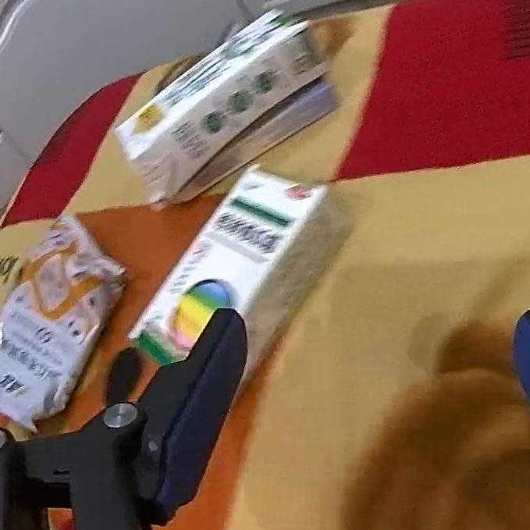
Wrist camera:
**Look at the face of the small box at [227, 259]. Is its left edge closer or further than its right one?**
further

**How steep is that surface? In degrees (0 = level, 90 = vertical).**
1°

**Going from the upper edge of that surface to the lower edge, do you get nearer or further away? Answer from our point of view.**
nearer

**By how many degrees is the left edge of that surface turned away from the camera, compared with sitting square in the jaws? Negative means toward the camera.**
20

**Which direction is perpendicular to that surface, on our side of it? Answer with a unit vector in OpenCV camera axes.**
(-0.50, -0.48, -0.72)

